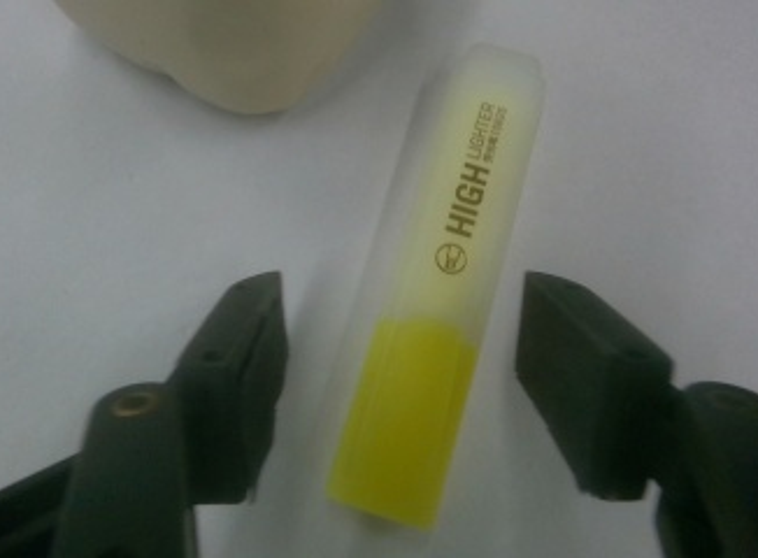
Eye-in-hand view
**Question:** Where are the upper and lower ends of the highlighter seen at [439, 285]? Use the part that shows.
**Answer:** [495, 46] and [384, 518]

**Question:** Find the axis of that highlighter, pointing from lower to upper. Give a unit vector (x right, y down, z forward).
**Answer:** [0.25, -0.91, 0.32]

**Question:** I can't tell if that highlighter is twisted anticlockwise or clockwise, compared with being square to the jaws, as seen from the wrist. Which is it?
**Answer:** Clockwise

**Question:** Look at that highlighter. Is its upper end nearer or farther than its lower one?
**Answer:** Farther

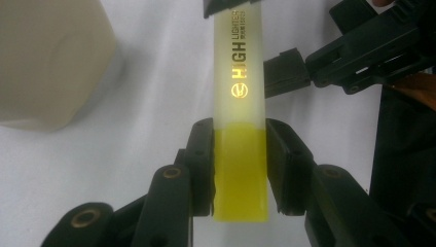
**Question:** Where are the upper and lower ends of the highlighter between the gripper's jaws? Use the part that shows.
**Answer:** [238, 3] and [239, 221]

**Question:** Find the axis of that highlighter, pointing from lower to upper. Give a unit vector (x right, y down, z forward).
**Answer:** [0.02, -0.98, 0.20]

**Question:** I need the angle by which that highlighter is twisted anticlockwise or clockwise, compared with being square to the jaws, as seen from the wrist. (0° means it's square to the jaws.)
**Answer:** Clockwise by 1°

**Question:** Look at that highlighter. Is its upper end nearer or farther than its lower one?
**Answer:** Farther

